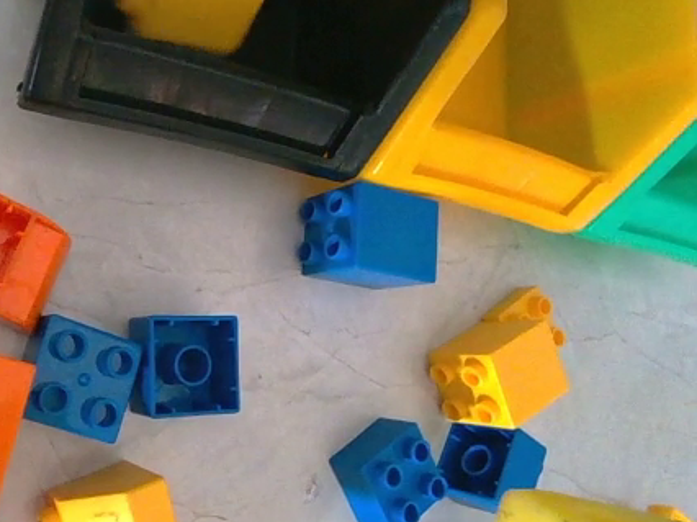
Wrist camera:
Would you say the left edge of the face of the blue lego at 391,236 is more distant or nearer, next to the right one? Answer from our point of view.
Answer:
nearer
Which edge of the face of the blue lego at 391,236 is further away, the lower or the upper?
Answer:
upper
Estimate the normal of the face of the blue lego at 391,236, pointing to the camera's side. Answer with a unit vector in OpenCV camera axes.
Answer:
x=0.63, y=-0.11, z=-0.77
